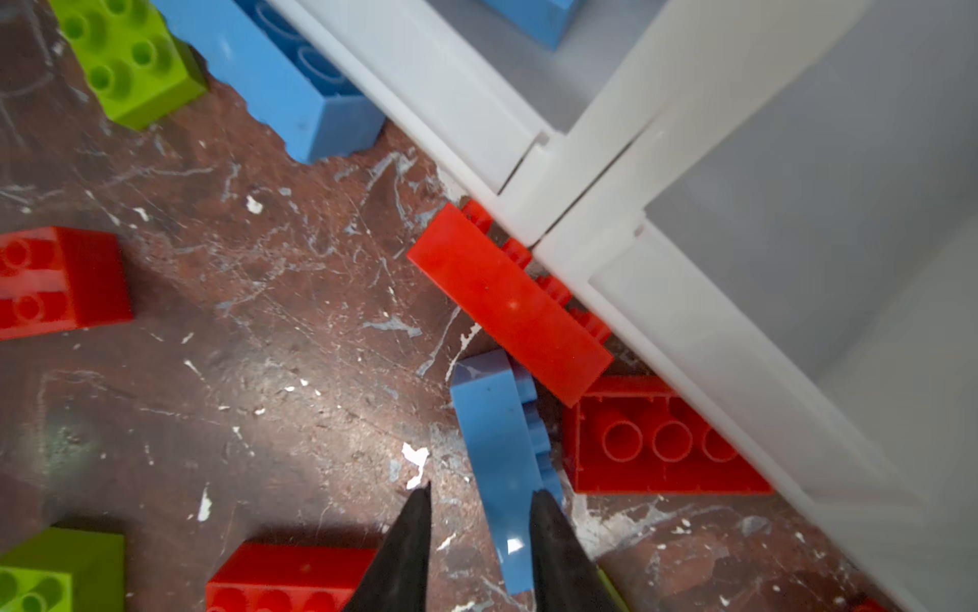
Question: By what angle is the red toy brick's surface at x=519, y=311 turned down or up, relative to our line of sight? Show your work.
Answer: Normal (right, down, forward): [0.02, 0.08, -1.00]
Result: 6° down

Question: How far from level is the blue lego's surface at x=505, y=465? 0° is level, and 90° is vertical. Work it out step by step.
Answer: Normal (right, down, forward): [0.00, 0.09, -1.00]
Up: [0.01, 0.09, -1.00]
Result: 0°

